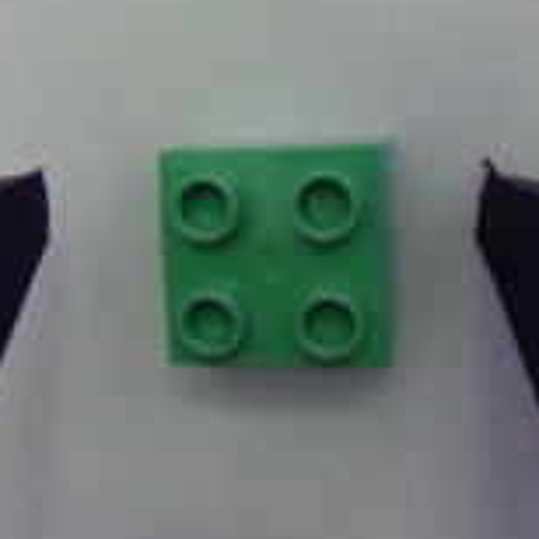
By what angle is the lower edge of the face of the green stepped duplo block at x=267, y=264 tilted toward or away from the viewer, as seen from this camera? Away from the viewer by 14 degrees
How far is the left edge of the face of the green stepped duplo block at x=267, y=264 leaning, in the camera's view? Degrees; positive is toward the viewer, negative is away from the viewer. -5
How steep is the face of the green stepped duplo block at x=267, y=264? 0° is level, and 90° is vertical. 8 degrees
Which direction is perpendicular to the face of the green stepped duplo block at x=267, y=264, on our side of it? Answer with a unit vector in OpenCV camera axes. x=-0.08, y=0.26, z=-0.96
